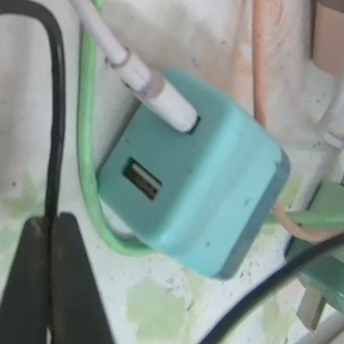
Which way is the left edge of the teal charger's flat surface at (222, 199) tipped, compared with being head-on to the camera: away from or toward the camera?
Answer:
toward the camera
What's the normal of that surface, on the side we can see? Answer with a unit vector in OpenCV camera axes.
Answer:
x=0.68, y=0.48, z=-0.55
